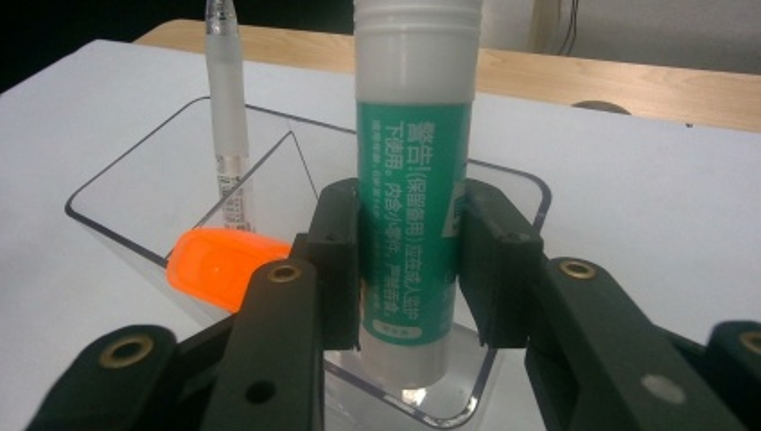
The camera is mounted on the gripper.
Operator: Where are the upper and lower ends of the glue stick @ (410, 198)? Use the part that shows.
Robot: (420, 0) and (400, 387)
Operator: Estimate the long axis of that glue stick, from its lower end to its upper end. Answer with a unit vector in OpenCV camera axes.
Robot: x=0.03, y=-0.95, z=-0.30
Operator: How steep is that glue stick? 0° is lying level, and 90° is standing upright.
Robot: 57°.
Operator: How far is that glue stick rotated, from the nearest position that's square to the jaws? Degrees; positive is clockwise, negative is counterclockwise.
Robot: 1
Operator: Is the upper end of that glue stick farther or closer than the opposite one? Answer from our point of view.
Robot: Closer.
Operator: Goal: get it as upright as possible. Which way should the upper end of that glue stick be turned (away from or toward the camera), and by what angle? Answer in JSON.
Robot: {"turn": "toward", "degrees": 32}
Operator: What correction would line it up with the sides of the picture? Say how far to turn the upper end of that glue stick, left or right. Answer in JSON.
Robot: {"turn": "left", "degrees": 3}
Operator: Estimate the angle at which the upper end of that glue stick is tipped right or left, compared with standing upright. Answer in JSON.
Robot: {"direction": "right", "degrees": 11}
